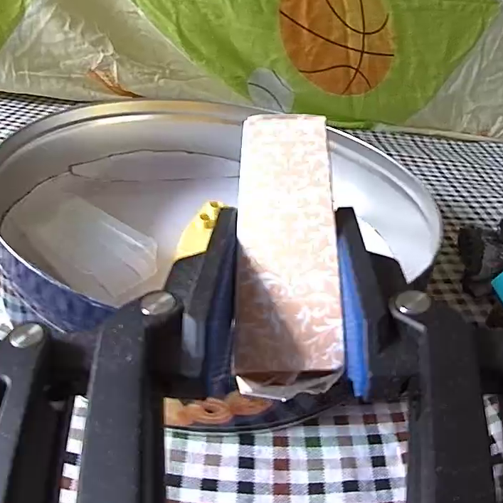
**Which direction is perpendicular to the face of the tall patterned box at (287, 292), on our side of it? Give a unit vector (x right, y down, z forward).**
(-0.12, -0.36, -0.93)

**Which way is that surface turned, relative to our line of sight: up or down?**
up

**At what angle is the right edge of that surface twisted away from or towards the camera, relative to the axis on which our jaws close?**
4° towards

